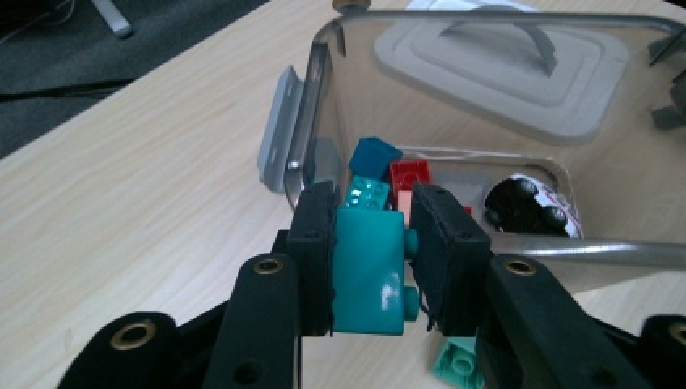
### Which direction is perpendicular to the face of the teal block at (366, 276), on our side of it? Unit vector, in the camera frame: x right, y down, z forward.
[-0.06, -0.39, -0.92]

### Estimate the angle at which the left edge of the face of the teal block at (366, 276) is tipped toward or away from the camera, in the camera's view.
0°

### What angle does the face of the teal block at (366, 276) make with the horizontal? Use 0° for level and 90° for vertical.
6°

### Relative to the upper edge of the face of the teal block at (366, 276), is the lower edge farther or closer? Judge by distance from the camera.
closer

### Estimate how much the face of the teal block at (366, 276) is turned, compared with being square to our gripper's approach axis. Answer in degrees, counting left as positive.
5

